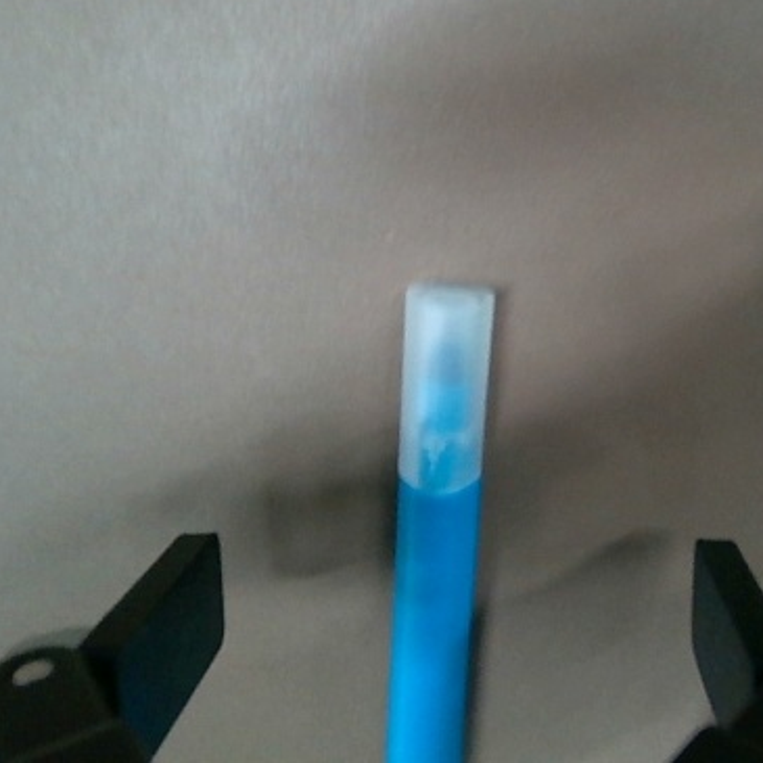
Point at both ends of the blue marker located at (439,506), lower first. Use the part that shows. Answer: (429,761) and (447,285)
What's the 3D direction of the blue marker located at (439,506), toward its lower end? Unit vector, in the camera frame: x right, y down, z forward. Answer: x=-0.01, y=0.94, z=0.35
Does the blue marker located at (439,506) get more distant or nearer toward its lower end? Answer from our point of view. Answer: more distant
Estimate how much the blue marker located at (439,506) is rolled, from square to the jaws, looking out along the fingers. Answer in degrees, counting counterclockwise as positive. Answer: -4
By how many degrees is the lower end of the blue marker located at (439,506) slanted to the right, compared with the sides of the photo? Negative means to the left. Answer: -2
